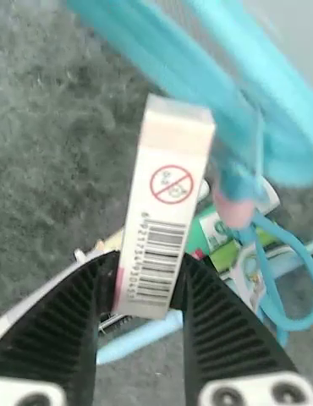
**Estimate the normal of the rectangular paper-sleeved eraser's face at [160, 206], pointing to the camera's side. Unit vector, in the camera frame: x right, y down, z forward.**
x=0.00, y=0.50, z=-0.87

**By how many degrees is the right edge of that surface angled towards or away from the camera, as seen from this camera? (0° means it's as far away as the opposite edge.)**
away from the camera by 1°

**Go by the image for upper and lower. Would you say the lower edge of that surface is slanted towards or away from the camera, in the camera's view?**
away from the camera

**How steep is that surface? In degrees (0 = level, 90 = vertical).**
21°

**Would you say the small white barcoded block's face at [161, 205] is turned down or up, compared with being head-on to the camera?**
down

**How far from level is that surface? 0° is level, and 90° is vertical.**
21°

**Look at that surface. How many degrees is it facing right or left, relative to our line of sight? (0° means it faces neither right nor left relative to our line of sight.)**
right by 1°

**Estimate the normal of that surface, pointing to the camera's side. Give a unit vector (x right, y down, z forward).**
x=0.01, y=0.50, z=-0.87

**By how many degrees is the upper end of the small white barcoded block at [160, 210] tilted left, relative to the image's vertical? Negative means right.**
-13

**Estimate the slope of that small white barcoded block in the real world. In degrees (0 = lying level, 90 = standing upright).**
20°

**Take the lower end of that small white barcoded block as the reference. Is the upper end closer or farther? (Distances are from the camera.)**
closer

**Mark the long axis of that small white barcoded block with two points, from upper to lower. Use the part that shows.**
[185, 102] and [134, 319]

